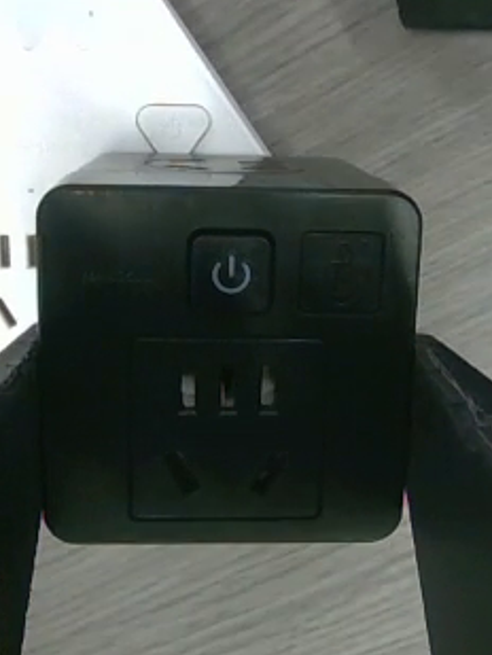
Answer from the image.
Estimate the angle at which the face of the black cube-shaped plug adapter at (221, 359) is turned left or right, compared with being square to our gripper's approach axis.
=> 0 deg
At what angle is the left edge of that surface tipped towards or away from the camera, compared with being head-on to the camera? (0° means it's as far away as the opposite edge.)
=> 2 deg away
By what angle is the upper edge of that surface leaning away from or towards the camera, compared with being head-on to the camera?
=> 18 deg towards
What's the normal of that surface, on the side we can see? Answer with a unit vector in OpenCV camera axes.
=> x=0.00, y=0.28, z=-0.96
